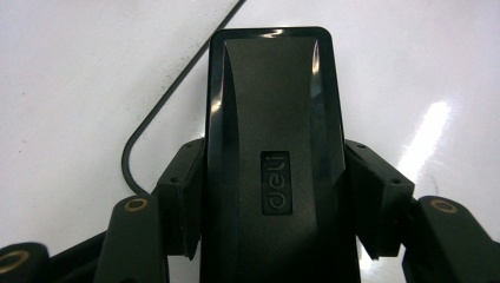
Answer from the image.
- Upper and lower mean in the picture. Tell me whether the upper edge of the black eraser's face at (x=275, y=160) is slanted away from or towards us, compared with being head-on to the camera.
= away
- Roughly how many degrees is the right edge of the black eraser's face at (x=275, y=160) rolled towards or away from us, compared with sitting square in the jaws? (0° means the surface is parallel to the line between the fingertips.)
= 0 degrees
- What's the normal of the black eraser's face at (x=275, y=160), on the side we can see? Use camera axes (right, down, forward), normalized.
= [0.00, -0.29, -0.96]
